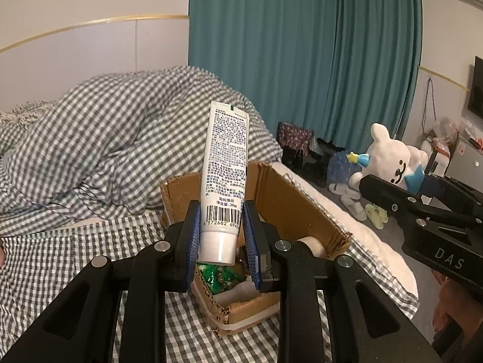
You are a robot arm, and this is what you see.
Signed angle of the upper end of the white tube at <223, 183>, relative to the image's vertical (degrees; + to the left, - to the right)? -5
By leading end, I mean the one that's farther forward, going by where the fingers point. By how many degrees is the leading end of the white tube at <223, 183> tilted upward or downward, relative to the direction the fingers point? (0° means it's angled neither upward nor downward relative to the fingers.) 45° up
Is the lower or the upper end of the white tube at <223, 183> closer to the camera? Lower
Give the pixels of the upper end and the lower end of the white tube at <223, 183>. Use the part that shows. <230, 102> and <216, 264>
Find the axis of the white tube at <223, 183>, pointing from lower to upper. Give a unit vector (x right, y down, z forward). x=0.04, y=-0.92, z=0.39
